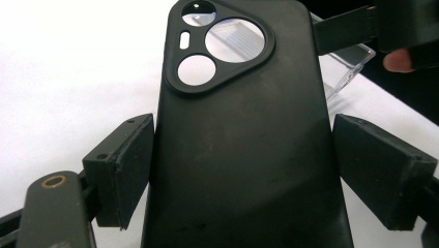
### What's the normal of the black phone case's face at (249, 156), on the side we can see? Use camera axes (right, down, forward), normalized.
[-0.03, -0.29, -0.96]

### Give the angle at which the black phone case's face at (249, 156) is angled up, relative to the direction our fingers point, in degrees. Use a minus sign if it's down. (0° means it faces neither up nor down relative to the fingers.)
34

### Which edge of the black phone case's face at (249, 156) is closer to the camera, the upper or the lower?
Lower.

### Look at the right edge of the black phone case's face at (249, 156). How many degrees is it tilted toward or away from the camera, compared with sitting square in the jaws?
Toward by 2 degrees.

